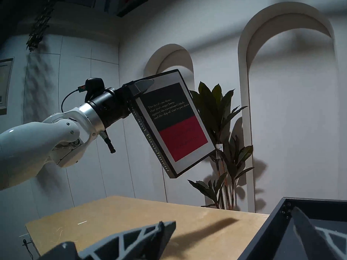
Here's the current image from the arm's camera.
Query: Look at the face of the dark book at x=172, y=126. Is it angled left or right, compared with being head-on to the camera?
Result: right
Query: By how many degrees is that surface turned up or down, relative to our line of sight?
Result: 16° up
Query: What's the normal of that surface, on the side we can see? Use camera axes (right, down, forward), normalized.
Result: [0.42, -0.23, -0.88]
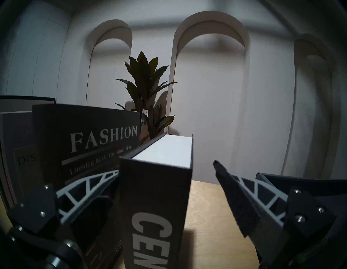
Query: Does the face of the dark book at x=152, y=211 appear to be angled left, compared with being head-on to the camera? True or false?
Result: true
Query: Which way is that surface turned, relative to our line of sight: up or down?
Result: down
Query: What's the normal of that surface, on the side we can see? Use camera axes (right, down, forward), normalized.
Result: [-0.15, 0.13, -0.98]
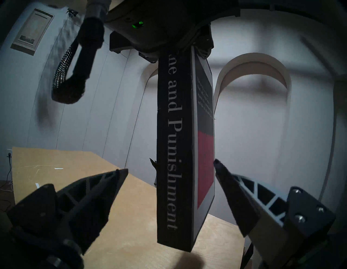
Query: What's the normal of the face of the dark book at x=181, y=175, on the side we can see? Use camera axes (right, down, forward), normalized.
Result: [-0.42, -0.07, -0.90]
